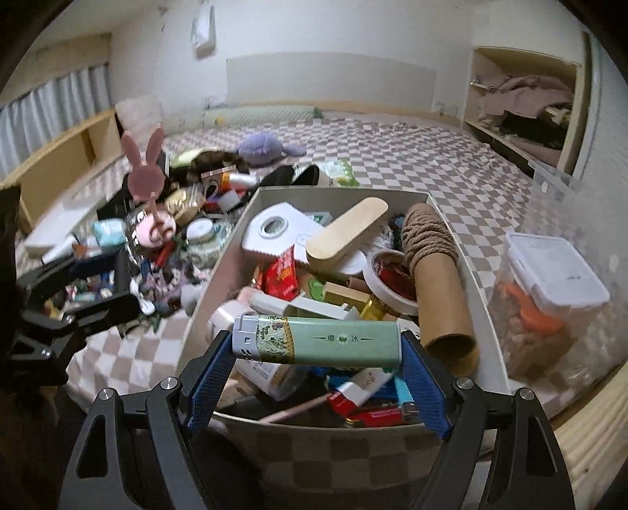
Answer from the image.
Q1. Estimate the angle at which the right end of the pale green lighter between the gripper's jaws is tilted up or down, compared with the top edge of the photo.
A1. 2 degrees down

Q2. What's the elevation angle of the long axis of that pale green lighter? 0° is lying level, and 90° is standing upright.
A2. 1 degree

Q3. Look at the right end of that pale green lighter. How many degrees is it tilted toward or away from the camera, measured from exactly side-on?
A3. 3 degrees toward

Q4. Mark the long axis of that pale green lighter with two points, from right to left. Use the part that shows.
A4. (402, 342) and (229, 336)

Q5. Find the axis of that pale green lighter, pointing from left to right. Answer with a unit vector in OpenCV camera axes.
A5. (1.00, 0.02, -0.06)

